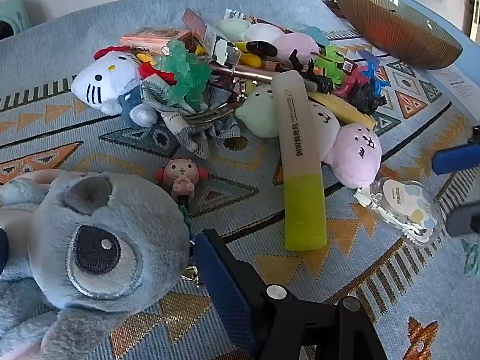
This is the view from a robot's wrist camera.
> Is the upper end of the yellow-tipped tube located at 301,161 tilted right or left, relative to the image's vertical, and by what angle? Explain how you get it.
Ends: upper 285,71; lower 304,252
Result: left by 6°
